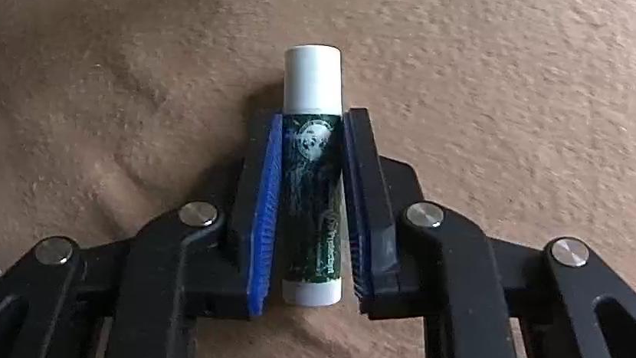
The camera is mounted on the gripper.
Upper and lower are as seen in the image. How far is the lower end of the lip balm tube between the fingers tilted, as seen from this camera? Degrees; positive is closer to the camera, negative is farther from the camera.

-2

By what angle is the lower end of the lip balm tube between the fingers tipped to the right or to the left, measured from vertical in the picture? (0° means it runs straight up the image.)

0 degrees.

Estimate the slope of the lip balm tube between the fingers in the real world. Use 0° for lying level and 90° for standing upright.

3 degrees.

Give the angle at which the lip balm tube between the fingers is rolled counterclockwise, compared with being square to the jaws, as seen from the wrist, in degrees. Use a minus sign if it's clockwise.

0

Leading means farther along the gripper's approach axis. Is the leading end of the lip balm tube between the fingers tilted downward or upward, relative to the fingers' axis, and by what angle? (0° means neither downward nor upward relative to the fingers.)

Up by 56 degrees.

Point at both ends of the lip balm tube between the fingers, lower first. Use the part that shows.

x=312, y=306 and x=313, y=45

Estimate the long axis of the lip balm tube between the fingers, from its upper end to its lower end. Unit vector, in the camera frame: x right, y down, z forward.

x=0.00, y=1.00, z=0.04

